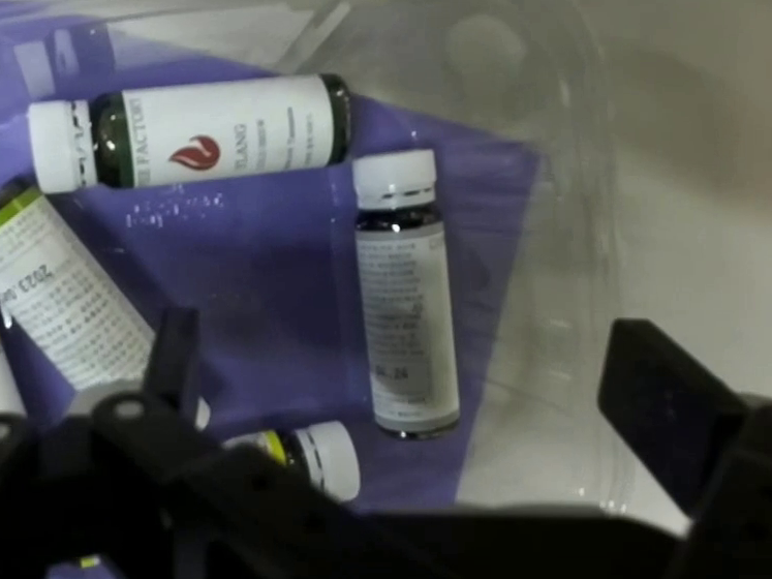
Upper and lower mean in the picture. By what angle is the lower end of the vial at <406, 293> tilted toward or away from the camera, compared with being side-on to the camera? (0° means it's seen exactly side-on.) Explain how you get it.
Ends: lower <422, 438>; upper <391, 153>
Axis, upper to lower (right, down, forward): x=0.11, y=0.99, z=0.12
Result: 8° away from the camera
